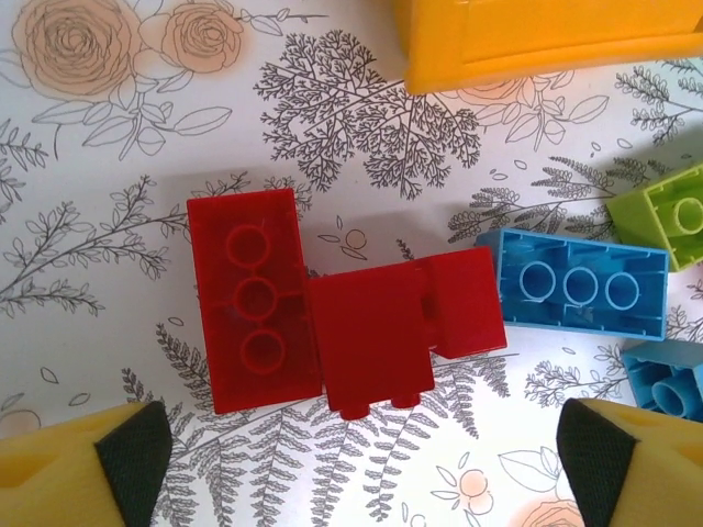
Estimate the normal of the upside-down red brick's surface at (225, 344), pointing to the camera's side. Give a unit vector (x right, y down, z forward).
[0.13, -0.08, -0.99]
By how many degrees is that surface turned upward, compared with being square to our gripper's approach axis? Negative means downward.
30
